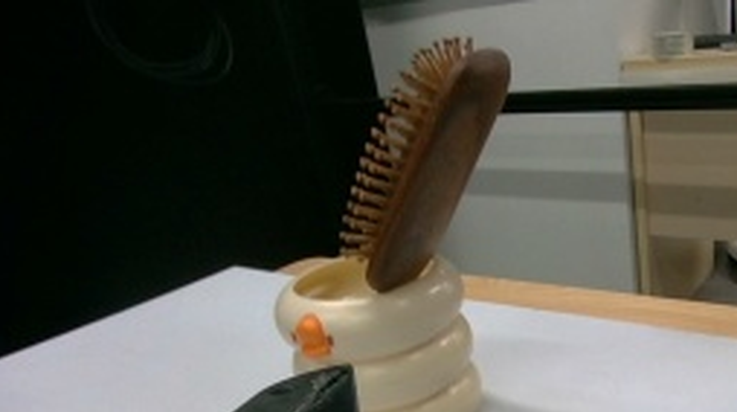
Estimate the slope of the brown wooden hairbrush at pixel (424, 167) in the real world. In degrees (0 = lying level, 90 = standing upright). 56°.
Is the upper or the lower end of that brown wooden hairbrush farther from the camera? Lower.
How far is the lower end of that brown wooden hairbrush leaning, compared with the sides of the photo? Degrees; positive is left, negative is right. 23
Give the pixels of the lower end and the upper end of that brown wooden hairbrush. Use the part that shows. (374, 289) and (478, 39)
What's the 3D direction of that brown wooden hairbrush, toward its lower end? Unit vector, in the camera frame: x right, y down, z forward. [-0.34, 0.86, 0.38]
